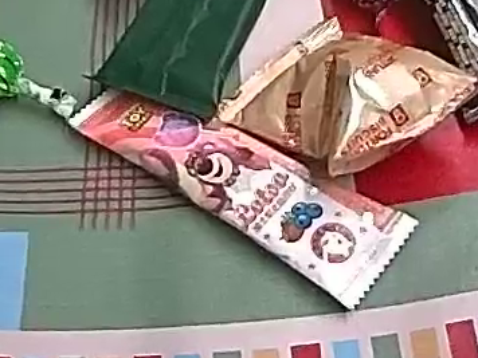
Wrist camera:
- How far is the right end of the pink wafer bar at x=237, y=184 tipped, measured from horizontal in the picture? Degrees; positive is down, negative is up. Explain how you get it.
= Ends: right x=393, y=267; left x=85, y=93
Result: 29
